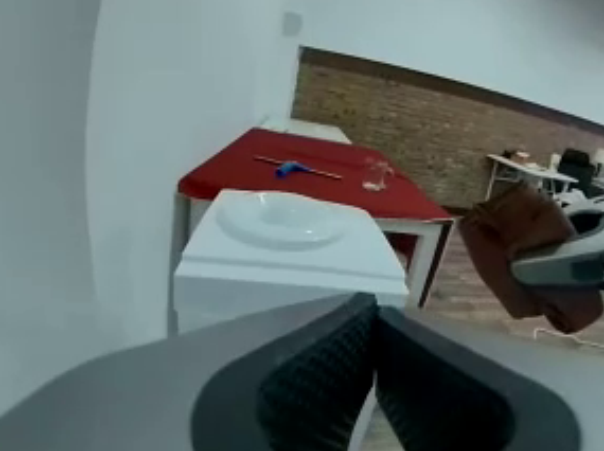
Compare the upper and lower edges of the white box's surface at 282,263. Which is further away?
Upper

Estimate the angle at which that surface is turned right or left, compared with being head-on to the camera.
10° right

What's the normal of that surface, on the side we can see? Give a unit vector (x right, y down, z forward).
x=0.16, y=-0.81, z=-0.56

